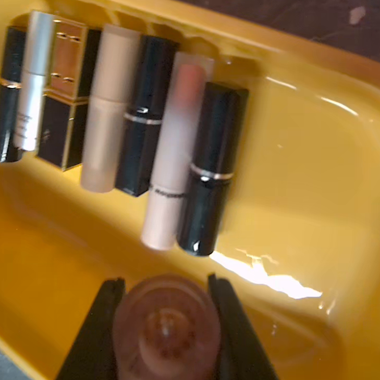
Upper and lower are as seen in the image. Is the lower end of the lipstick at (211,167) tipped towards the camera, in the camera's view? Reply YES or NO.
NO

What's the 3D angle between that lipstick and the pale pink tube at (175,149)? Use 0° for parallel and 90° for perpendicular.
4 deg

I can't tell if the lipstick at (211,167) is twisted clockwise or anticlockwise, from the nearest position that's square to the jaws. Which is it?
clockwise

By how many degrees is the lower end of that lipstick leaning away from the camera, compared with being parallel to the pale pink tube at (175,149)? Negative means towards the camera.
4

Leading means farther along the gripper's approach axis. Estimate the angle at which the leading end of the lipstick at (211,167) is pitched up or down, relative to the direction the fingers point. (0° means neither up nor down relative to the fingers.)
75 deg up

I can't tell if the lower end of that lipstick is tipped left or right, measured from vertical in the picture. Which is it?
left

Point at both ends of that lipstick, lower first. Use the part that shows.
(195,255) and (226,85)

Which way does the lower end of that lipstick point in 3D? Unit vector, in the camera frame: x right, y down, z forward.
x=-0.18, y=0.90, z=0.39

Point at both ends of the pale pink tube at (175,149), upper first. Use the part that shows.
(193,54) and (155,249)

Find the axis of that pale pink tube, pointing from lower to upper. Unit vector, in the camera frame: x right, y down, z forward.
x=0.21, y=-0.92, z=-0.34

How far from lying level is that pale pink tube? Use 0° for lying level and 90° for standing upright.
4 deg

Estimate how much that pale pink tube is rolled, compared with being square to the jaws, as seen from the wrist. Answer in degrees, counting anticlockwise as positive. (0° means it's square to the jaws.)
-11

